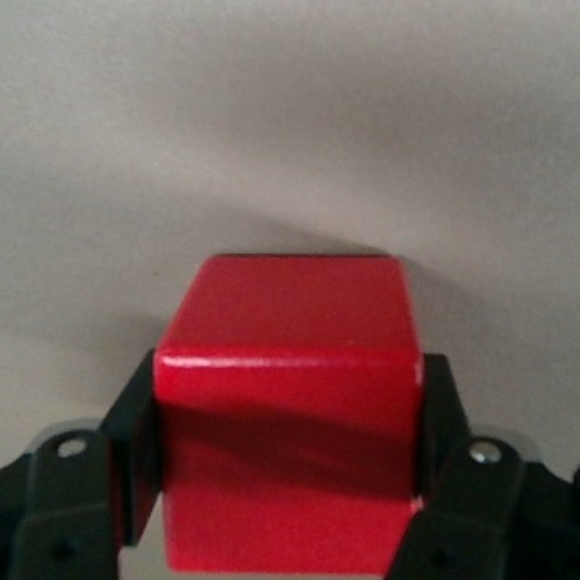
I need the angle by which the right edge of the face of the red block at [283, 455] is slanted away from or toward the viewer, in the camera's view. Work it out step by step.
Normal (right, down, forward): (-0.07, 0.38, -0.92)
Result: 5° toward the viewer
